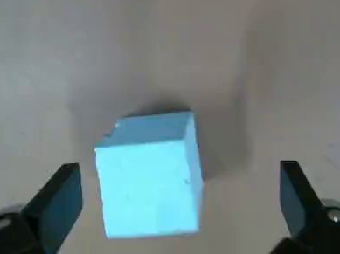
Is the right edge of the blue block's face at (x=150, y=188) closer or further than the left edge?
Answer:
Closer.
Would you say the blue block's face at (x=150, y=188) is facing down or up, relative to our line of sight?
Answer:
Down.
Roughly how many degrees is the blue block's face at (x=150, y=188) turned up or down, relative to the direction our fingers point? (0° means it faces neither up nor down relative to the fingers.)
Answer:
4° up.
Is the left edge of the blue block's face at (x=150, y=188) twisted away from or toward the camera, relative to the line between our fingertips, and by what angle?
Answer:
3° away from the camera.
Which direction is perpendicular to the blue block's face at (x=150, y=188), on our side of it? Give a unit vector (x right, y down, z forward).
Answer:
[-0.15, 0.27, -0.95]
